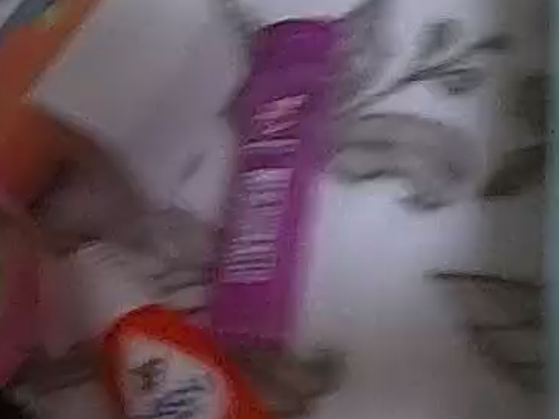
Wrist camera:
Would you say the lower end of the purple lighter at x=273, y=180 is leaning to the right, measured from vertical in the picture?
No
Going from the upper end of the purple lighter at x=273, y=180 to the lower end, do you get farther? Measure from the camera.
No
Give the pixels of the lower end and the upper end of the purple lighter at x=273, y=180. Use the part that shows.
x=250, y=344 and x=298, y=17
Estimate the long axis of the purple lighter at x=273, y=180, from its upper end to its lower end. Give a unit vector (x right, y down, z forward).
[-0.13, 0.92, -0.36]
